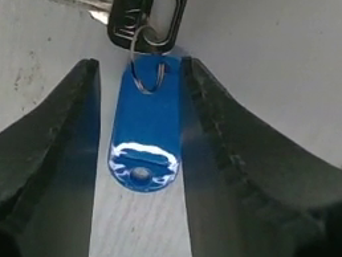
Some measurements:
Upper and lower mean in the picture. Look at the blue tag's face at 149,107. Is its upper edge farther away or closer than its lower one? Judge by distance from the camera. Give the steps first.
Normal (right, down, forward): (0.06, -0.61, -0.79)
Result: farther away

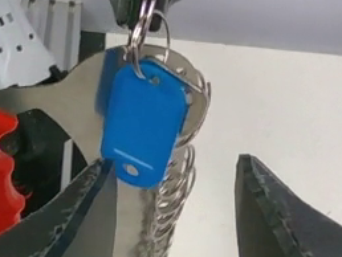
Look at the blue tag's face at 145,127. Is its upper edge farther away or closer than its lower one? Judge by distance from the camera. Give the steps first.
Normal (right, down, forward): (-0.06, 0.31, -0.95)
Result: closer

